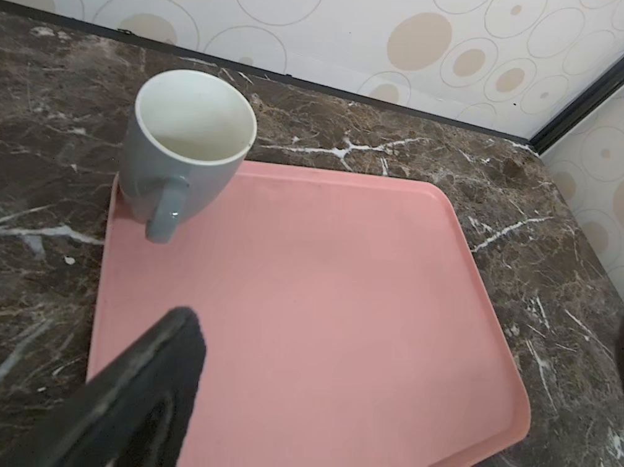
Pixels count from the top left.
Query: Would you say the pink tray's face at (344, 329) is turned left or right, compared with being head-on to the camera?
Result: Right
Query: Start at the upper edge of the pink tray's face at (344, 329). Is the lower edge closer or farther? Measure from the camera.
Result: Closer
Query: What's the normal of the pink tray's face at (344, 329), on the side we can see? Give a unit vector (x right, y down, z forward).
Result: (0.44, -0.46, -0.77)
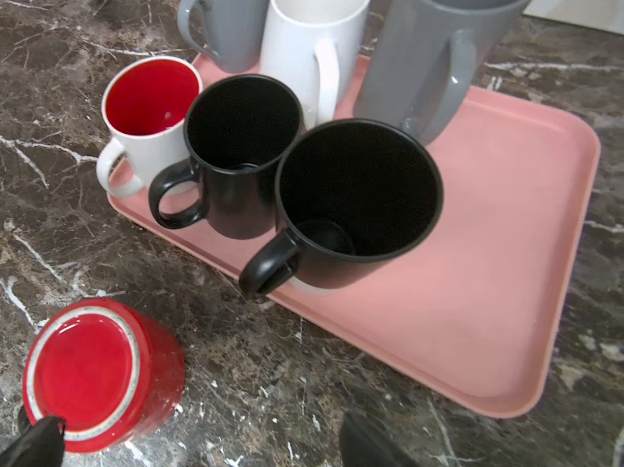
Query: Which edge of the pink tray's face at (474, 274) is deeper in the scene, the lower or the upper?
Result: Upper
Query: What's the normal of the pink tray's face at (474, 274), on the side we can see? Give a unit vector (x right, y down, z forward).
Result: (0.18, -0.43, -0.88)
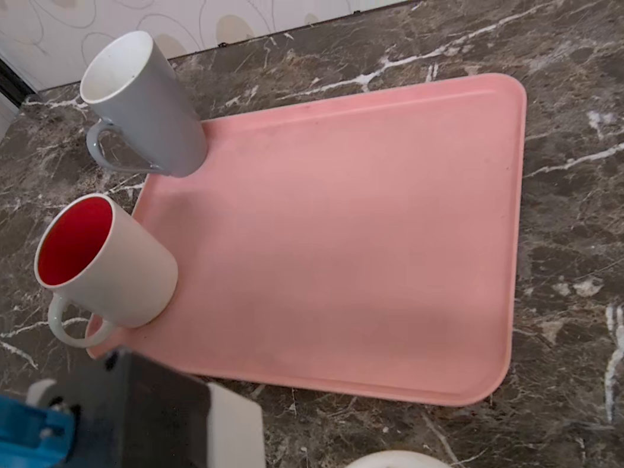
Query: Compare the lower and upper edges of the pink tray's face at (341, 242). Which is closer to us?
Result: Lower
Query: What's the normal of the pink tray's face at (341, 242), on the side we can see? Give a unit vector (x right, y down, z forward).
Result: (-0.37, -0.57, -0.73)
